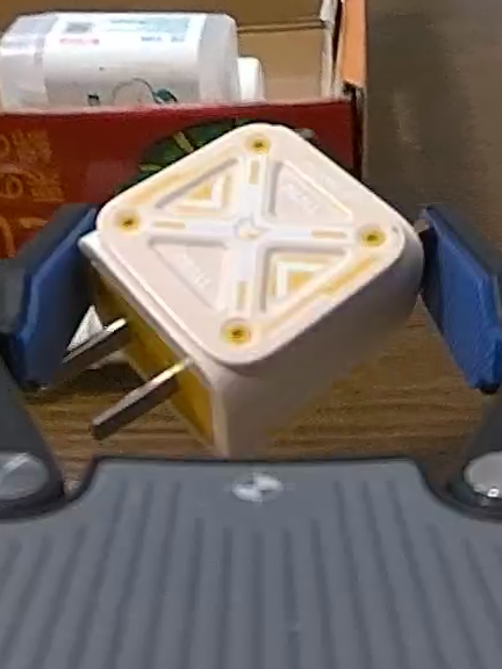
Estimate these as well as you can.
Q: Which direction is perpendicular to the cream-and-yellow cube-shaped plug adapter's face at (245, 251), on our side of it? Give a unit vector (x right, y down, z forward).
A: (0.00, -0.55, -0.83)
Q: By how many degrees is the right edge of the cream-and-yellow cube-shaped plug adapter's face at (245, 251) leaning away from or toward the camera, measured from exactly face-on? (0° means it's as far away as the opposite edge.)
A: 0 degrees
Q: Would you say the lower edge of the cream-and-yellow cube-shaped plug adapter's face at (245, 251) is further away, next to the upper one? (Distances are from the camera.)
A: no
